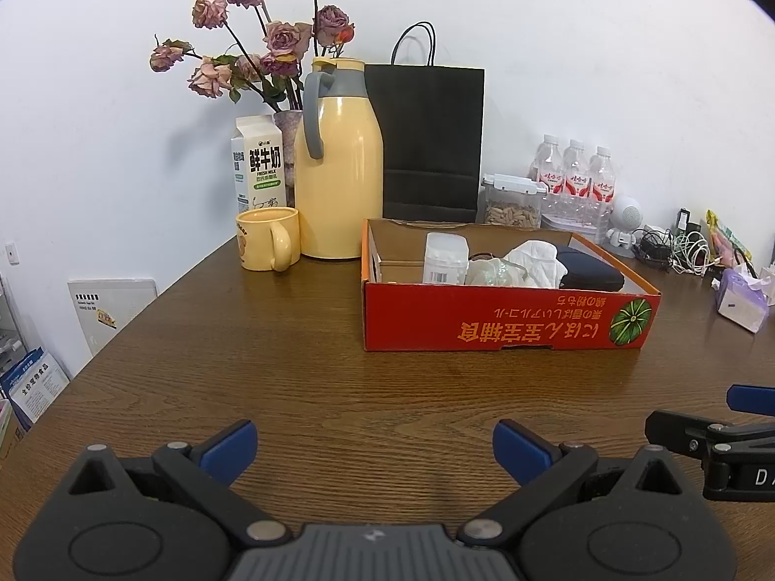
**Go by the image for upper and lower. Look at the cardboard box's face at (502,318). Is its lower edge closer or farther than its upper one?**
Farther

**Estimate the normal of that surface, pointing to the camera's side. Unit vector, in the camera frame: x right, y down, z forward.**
x=0.05, y=0.47, z=-0.88

